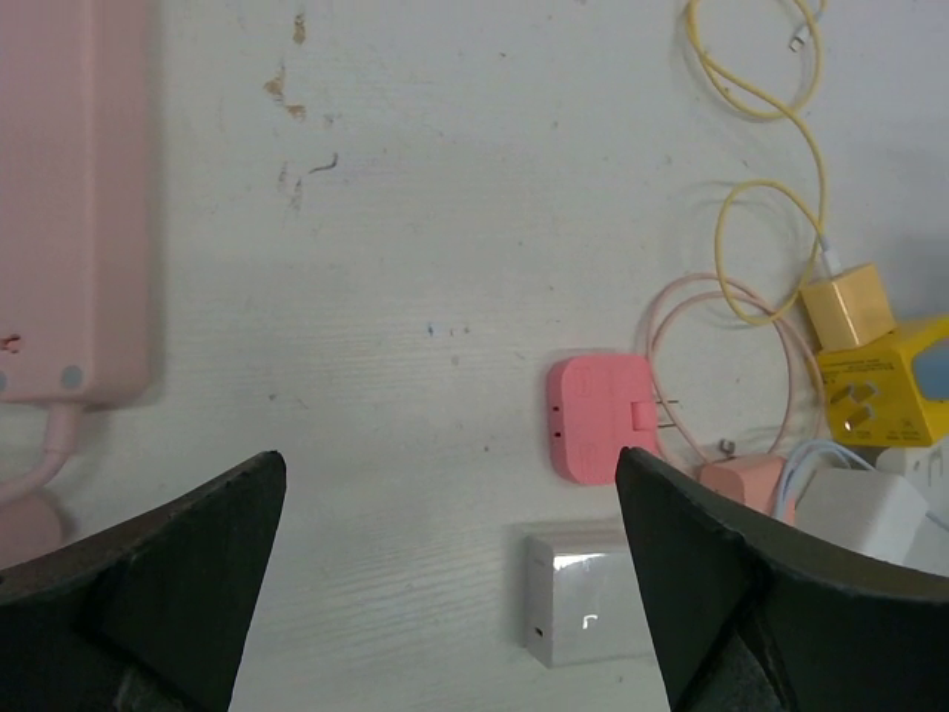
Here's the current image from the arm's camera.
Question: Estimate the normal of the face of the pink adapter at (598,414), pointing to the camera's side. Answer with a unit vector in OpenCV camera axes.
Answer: [0.35, -0.12, -0.93]

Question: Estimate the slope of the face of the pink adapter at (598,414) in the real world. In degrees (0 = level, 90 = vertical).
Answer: 2°.

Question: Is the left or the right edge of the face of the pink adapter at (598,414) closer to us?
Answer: Left.

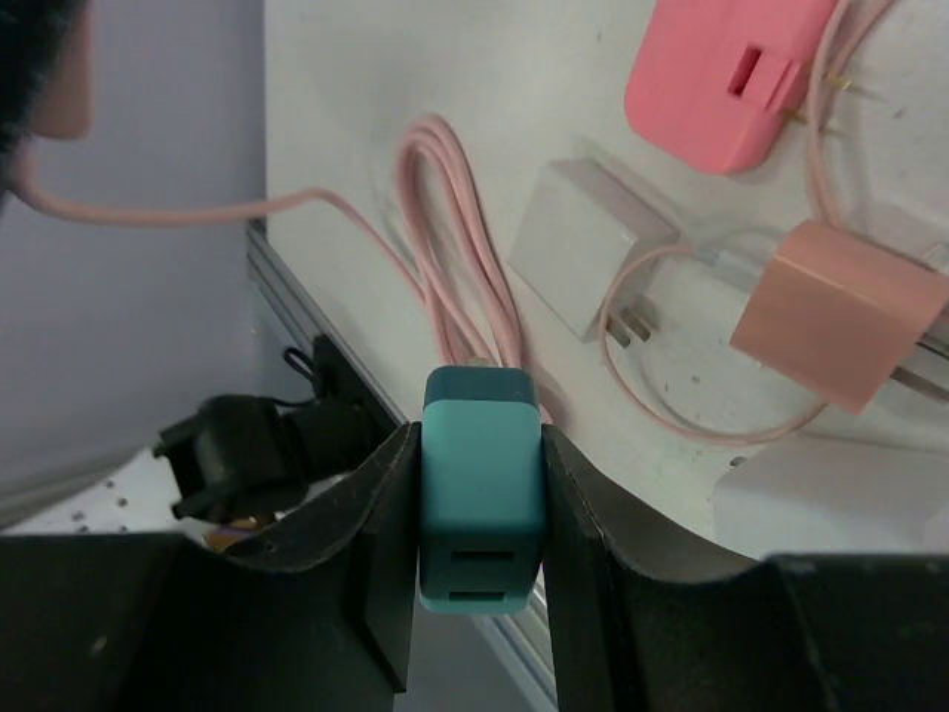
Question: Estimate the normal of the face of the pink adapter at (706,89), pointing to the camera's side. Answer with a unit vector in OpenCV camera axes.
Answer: [-0.78, 0.25, -0.58]

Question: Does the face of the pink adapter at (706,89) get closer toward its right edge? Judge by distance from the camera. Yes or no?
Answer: Yes.

